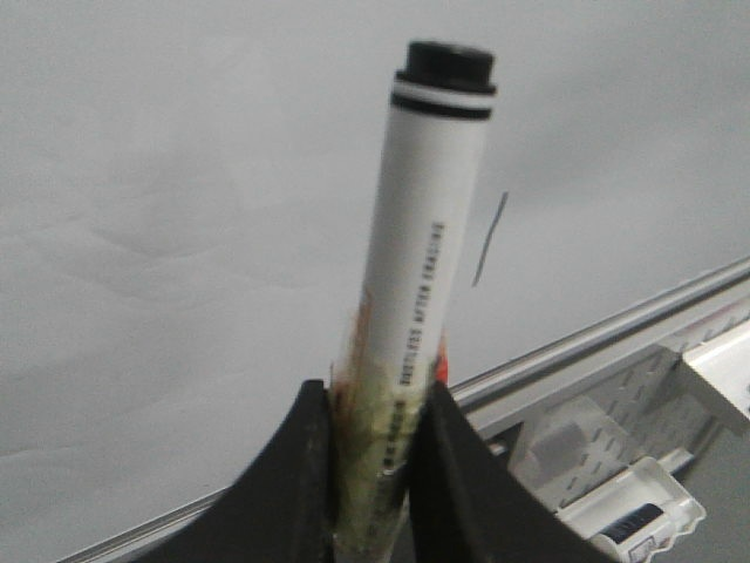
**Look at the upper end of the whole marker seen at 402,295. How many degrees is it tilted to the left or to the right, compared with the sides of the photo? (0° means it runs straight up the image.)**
right by 10°

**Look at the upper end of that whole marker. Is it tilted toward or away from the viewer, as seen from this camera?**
toward

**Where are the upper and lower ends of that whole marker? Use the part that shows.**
448,44 and 353,560

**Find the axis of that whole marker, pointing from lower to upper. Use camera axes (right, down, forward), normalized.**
(0.14, -0.89, -0.44)

